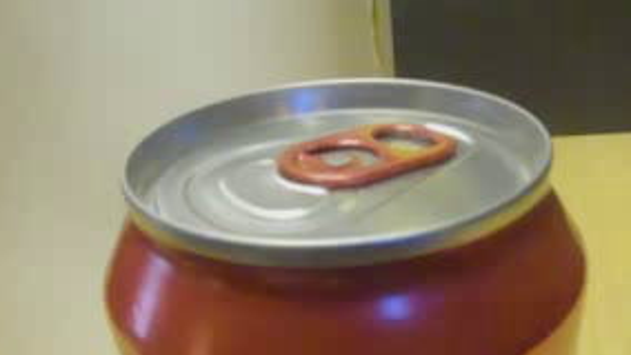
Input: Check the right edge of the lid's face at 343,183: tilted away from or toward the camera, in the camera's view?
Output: Toward.
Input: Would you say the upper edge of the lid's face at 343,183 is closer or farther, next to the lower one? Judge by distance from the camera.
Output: Farther.
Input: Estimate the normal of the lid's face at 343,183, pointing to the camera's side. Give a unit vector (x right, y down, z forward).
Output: (-0.10, -0.88, -0.47)
